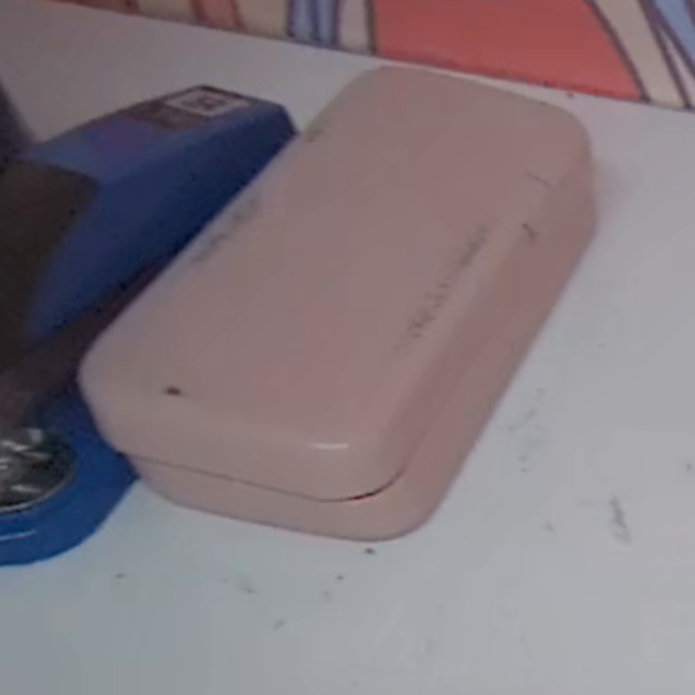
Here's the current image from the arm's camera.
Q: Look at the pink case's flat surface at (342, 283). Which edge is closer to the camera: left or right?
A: Right.
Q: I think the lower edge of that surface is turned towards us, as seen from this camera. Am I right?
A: Yes.
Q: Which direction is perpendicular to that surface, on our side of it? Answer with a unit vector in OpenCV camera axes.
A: x=-0.12, y=-0.81, z=-0.57
